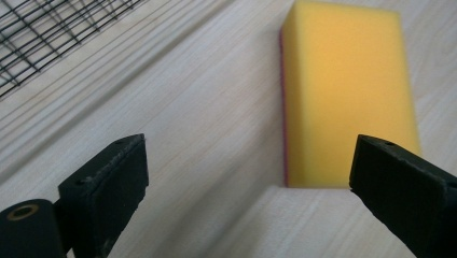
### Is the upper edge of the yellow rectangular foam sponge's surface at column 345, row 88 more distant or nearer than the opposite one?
More distant

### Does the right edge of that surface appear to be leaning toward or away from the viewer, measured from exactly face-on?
Away from the viewer

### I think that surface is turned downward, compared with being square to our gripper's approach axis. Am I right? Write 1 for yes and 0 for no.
0

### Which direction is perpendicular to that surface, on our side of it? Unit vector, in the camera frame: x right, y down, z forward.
(0.15, -0.19, -0.97)

